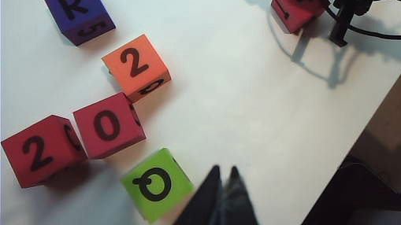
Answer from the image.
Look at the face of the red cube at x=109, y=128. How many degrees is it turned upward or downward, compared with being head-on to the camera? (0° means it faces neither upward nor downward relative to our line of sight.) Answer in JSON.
{"direction": "up", "degrees": 5}

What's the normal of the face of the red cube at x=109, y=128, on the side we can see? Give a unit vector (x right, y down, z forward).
x=0.01, y=-0.12, z=-0.99

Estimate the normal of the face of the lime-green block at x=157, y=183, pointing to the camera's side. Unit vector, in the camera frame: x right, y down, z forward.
x=0.01, y=-0.11, z=-0.99

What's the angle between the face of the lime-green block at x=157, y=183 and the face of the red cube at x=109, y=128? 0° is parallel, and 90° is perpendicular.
0°.

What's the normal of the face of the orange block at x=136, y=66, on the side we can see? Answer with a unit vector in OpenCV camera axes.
x=0.01, y=-0.10, z=-1.00

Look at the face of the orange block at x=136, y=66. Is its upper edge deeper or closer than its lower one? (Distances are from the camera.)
Deeper.

